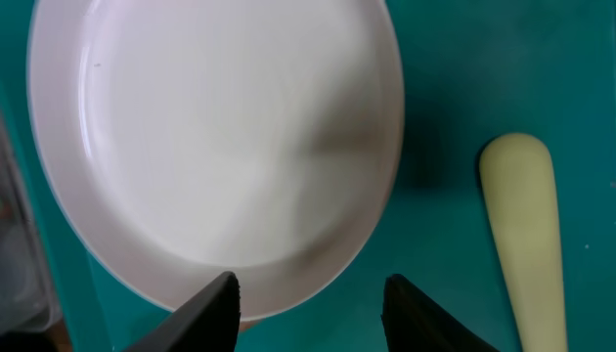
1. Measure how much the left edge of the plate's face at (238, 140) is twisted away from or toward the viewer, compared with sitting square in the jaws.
18° away
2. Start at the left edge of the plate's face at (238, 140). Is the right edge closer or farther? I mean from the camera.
closer
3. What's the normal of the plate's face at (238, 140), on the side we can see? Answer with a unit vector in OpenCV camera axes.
x=-0.33, y=0.17, z=-0.93
